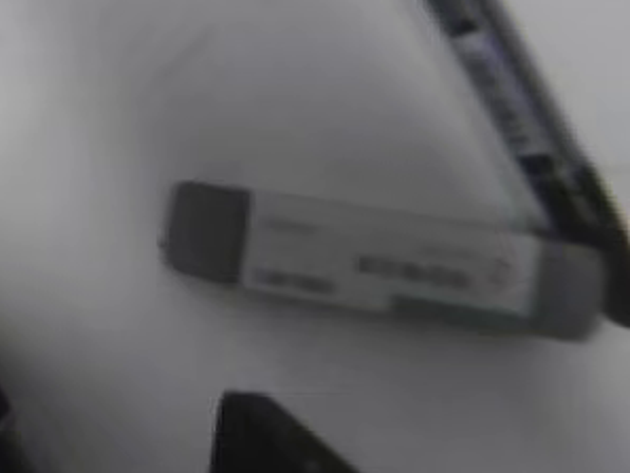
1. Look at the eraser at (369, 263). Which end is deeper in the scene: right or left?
right
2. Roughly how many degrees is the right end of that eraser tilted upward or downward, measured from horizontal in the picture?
down by 9 deg
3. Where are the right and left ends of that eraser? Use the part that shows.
(603, 298) and (167, 232)
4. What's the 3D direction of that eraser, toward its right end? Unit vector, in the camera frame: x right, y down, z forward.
x=0.96, y=0.15, z=0.23
